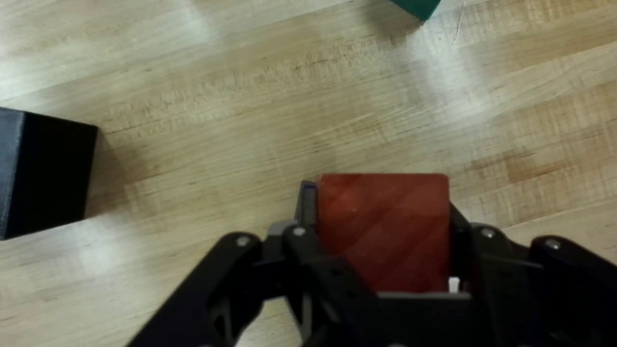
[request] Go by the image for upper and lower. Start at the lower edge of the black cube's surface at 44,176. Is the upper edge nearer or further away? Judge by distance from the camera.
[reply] nearer
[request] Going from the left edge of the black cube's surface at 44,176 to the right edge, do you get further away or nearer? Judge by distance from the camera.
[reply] further away
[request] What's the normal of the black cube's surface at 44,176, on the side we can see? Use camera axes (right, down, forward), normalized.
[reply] [0.99, 0.15, 0.05]
